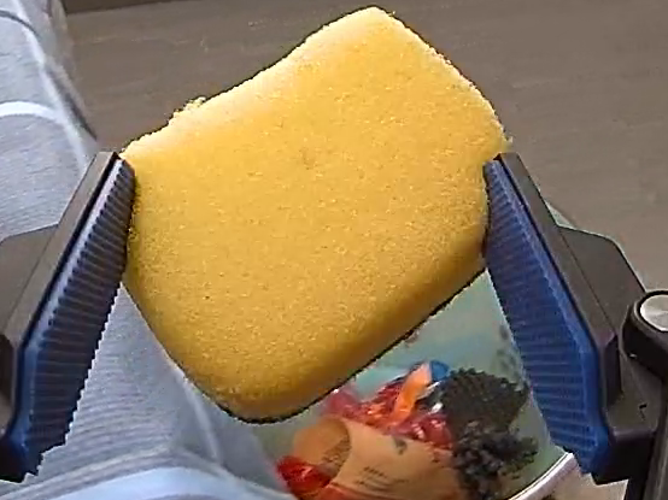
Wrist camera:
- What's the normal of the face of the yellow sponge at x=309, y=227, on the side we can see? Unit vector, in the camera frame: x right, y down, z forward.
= [0.00, -0.34, -0.94]
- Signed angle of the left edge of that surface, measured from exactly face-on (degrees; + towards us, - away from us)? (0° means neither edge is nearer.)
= -2
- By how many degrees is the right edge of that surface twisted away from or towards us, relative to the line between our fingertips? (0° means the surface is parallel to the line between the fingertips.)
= 3° towards us.
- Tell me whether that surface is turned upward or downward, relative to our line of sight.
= Upward.
